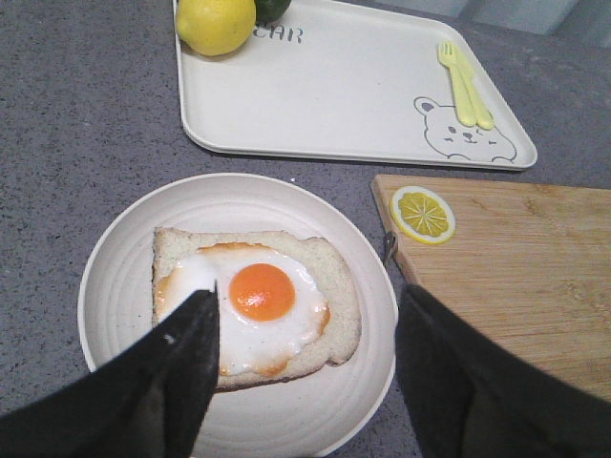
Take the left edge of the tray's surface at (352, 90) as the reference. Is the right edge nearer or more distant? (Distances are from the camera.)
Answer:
More distant.
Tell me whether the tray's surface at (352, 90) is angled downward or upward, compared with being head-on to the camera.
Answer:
Upward.
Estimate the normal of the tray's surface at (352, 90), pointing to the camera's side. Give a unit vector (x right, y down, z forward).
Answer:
[0.28, -0.56, -0.78]
